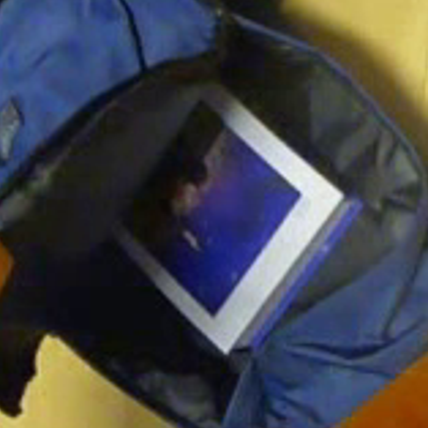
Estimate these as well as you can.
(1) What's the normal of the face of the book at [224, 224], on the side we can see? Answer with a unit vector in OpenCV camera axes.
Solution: x=-0.57, y=-0.01, z=-0.82
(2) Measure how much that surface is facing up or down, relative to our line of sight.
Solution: 0°
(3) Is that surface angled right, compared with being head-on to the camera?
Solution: no
